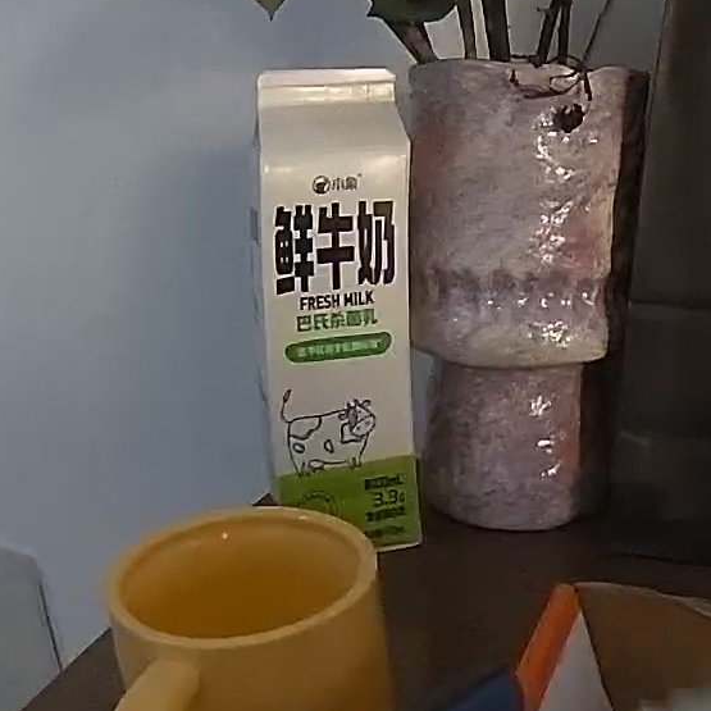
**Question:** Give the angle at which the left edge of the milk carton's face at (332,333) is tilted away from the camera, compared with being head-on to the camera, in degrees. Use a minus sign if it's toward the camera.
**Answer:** -9

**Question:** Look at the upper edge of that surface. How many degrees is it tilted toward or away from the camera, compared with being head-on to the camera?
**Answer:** 12° toward the camera

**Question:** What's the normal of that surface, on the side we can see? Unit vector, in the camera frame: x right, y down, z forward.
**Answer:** [0.18, 0.23, -0.96]

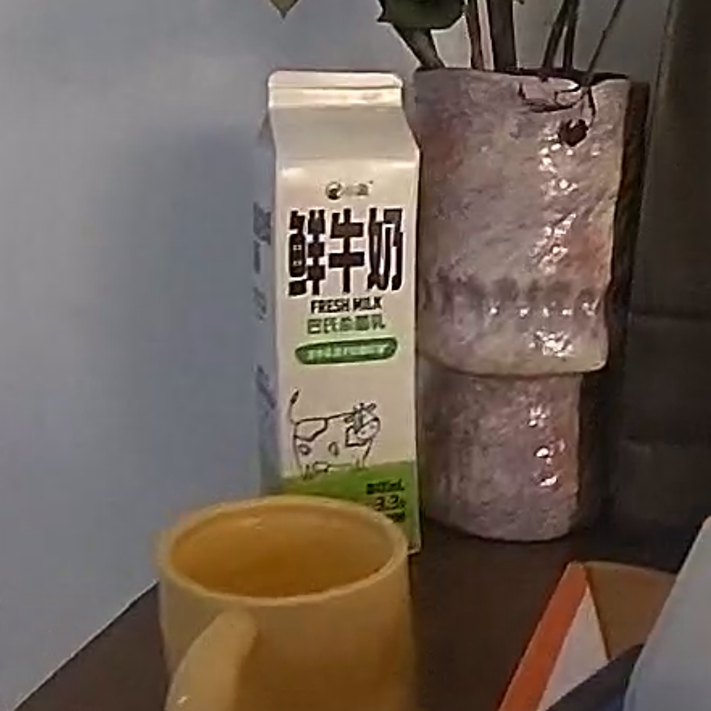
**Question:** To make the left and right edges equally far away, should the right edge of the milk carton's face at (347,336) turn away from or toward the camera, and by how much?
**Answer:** turn it 14° toward the camera

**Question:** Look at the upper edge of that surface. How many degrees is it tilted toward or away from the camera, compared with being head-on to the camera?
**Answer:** 12° toward the camera

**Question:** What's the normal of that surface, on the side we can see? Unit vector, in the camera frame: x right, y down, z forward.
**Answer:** [0.24, 0.22, -0.95]

